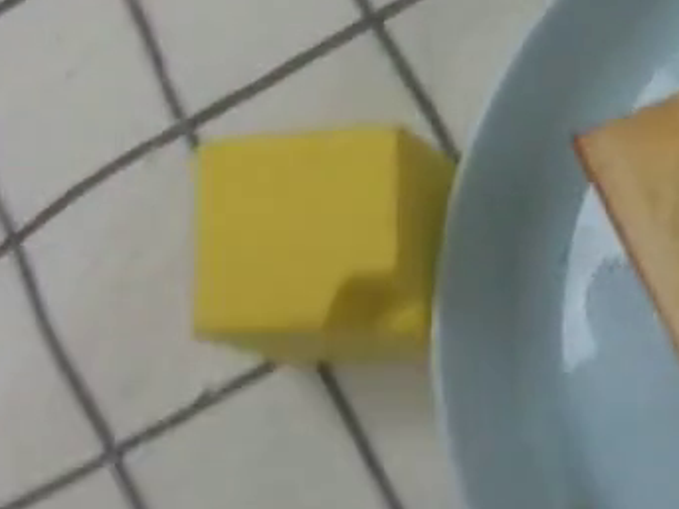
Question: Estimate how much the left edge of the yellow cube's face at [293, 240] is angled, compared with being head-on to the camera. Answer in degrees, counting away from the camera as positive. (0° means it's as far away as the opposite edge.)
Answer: 25

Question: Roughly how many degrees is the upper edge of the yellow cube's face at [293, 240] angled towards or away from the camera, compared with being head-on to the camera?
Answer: Away from the camera by 13 deg.

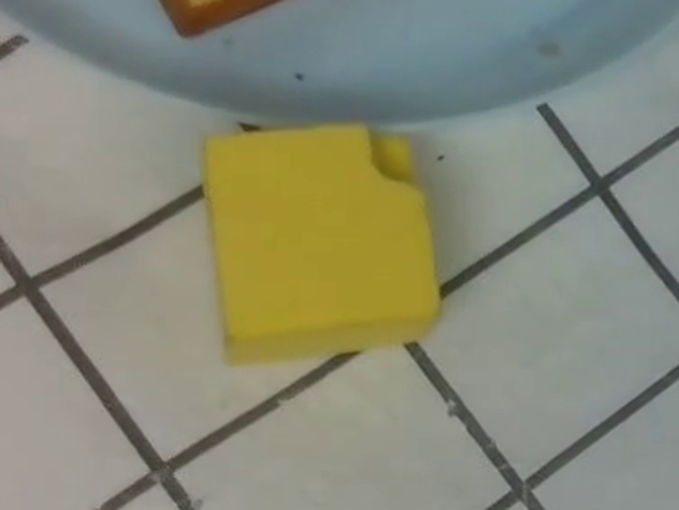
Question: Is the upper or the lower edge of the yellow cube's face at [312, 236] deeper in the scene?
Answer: The upper edge.

